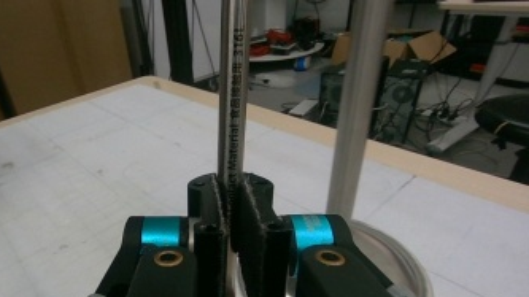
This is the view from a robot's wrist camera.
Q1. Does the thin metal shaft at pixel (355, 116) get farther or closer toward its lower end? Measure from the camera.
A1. farther

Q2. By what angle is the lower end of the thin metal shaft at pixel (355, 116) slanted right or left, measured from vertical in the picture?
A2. 9° left

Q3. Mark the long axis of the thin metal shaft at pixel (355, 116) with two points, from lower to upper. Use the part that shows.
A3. (338, 217) and (373, 1)

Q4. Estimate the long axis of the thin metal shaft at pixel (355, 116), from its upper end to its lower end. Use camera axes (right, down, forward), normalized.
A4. x=0.00, y=0.88, z=0.48

